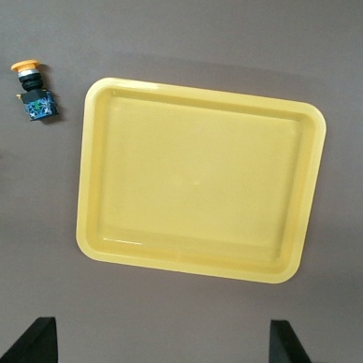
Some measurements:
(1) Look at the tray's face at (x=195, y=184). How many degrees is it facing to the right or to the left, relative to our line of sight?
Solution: 1 deg left
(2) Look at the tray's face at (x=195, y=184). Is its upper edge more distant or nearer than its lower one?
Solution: Nearer
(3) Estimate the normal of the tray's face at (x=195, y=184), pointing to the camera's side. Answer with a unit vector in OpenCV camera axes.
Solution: x=-0.06, y=0.16, z=-0.98
